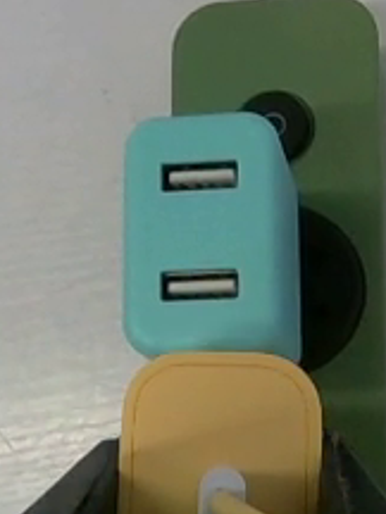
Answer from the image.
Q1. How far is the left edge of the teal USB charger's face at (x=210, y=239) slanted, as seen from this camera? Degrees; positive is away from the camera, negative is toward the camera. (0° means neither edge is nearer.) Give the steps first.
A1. Normal (right, down, forward): (-0.22, -0.25, -0.94)
Result: 12

